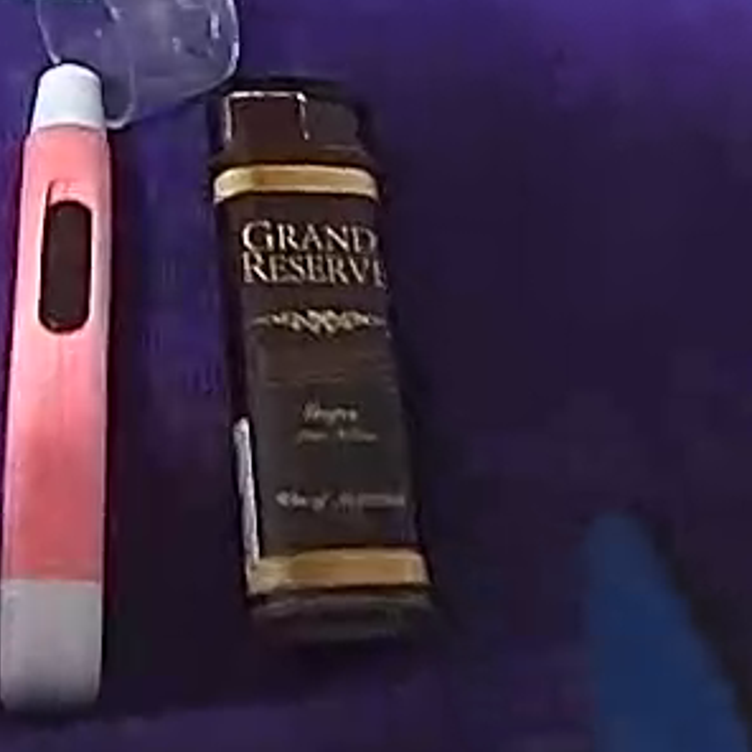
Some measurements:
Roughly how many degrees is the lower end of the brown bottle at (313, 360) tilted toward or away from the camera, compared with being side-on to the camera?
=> Toward the camera by 25 degrees
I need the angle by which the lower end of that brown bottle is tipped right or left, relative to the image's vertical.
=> Right by 6 degrees
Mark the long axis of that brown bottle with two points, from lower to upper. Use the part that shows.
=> (344, 641) and (280, 77)
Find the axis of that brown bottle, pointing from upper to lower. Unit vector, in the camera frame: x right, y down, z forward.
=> [0.12, 0.91, -0.39]
